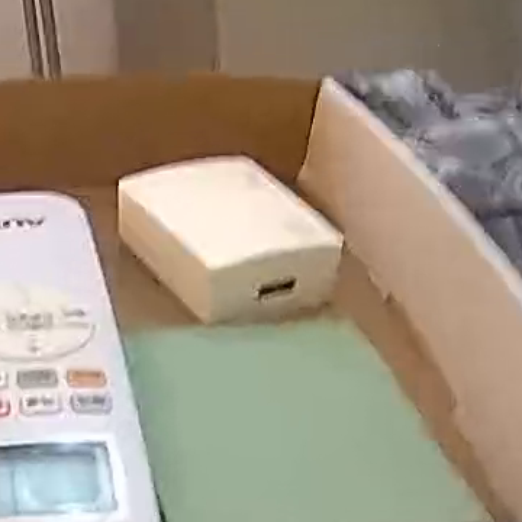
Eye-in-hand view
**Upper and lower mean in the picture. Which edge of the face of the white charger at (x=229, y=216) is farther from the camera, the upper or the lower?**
The upper edge.

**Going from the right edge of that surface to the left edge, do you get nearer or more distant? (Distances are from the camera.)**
Nearer.

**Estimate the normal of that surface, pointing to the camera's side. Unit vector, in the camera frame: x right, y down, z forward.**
[0.14, -0.81, -0.57]

